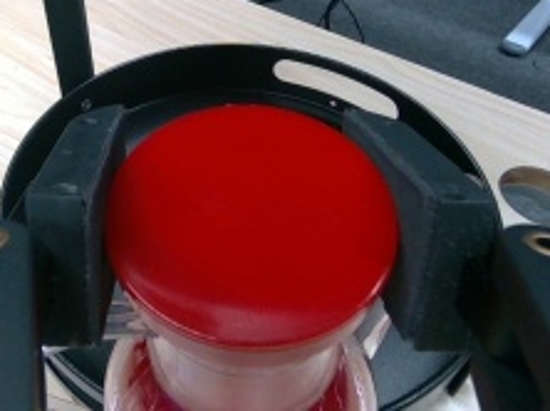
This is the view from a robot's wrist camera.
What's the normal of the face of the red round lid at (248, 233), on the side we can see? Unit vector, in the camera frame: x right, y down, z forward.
(0.12, -0.62, -0.78)
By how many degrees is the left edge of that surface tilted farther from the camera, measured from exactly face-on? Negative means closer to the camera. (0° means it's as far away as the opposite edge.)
-6
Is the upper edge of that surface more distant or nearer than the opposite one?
more distant
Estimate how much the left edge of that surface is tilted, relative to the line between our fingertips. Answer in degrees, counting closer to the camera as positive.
0
